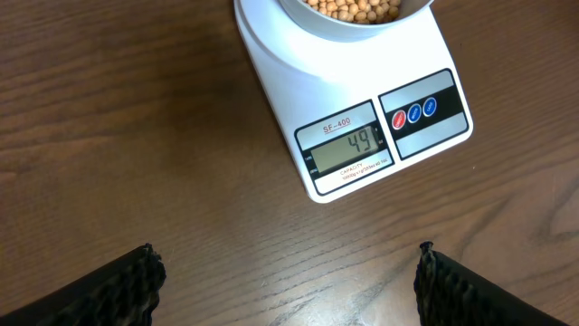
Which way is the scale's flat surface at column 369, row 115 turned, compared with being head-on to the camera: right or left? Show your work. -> Normal (right, down, forward): [0.15, 0.03, -0.99]
Result: Right.
